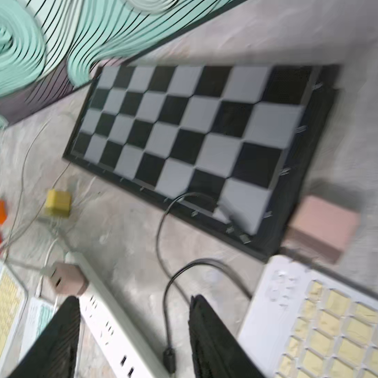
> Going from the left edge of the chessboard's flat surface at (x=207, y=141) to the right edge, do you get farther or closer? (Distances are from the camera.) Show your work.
Normal (right, down, forward): (-0.39, -0.21, -0.90)
Result: Closer
